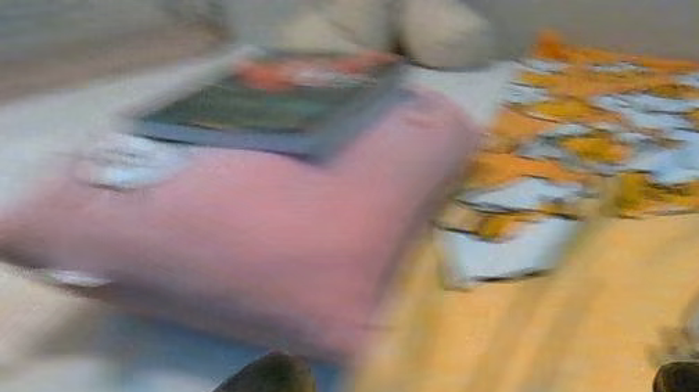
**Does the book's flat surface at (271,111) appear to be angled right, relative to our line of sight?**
nope

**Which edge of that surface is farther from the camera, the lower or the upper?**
upper

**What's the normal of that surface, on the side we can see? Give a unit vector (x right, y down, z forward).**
[-0.09, -0.88, -0.47]

